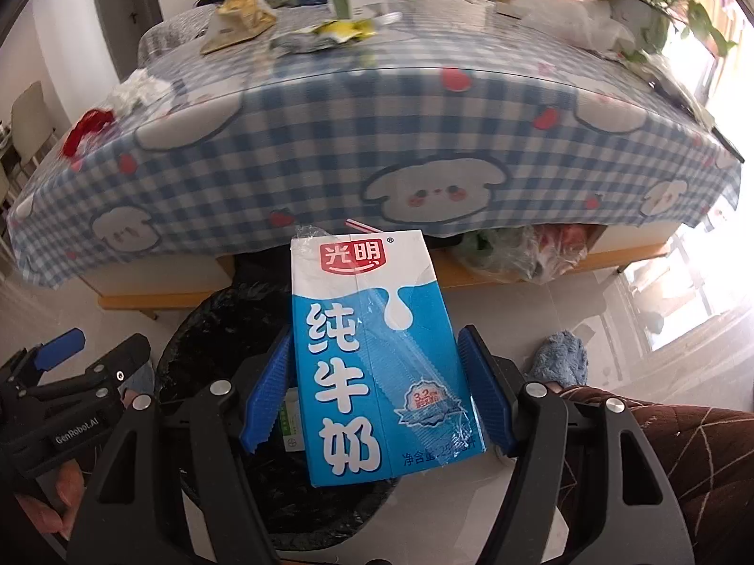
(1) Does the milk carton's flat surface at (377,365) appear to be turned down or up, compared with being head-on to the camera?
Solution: up
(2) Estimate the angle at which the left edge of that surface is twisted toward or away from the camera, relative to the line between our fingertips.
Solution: 5 degrees toward the camera
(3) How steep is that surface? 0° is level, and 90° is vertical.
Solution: 8 degrees
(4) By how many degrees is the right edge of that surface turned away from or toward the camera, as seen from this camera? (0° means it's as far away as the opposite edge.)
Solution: 5 degrees away from the camera
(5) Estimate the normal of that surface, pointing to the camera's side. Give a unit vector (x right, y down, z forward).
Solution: [0.08, -0.52, -0.85]
